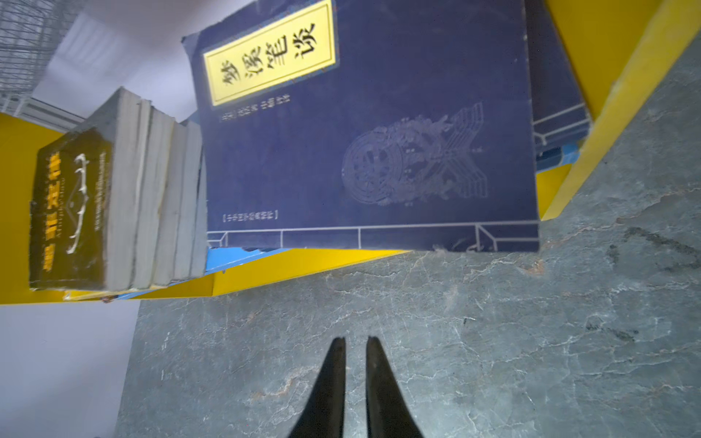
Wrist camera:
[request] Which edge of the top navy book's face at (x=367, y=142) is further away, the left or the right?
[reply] left
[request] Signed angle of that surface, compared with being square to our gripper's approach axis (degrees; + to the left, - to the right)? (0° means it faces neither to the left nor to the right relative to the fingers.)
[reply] 30
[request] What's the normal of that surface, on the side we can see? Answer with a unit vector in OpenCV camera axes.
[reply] (-0.47, 0.04, -0.88)
